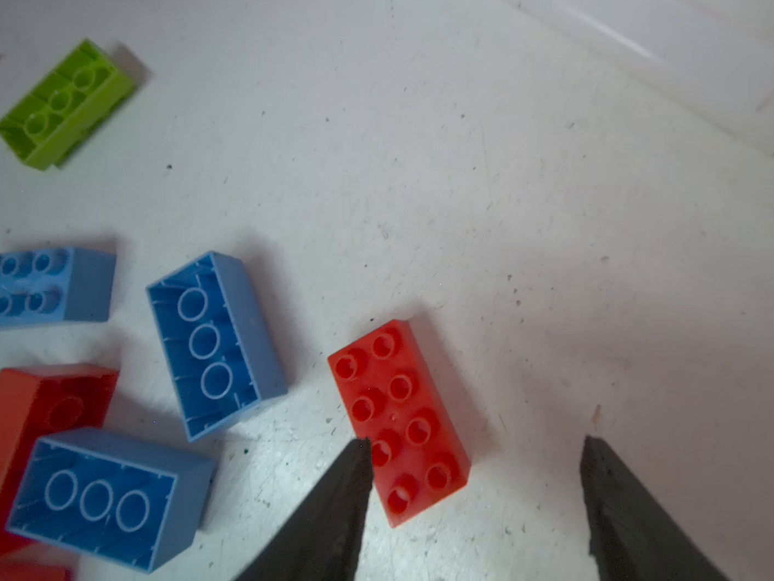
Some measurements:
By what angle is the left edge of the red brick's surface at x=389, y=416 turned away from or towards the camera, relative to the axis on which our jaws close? Away by 6 degrees.
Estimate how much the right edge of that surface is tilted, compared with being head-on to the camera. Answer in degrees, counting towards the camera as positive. 18
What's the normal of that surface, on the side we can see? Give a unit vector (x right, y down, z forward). x=-0.32, y=-0.16, z=-0.93
